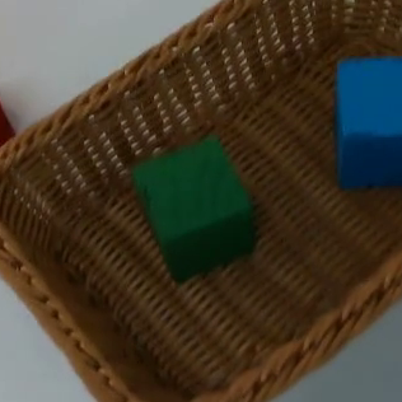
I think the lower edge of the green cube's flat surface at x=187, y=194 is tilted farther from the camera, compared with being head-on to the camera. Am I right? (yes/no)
no
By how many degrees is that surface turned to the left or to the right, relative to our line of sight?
6 deg left
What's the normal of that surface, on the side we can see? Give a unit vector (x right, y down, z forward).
x=-0.07, y=-0.51, z=-0.86
